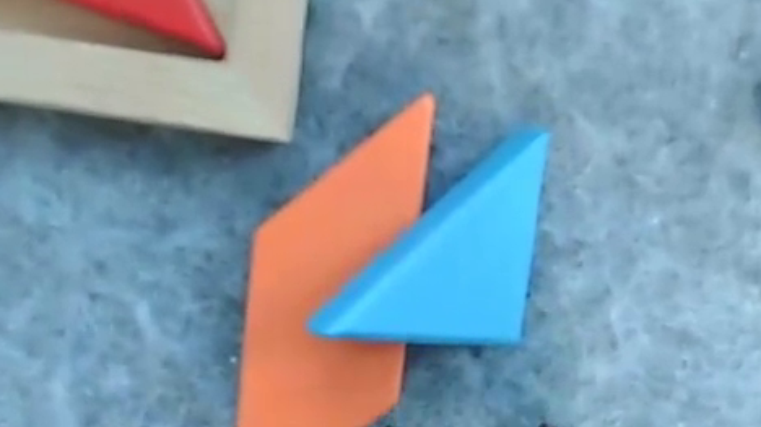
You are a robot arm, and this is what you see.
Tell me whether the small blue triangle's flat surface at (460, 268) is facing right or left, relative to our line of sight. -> Right.
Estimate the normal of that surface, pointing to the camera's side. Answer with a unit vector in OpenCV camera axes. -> (0.48, 0.04, -0.88)
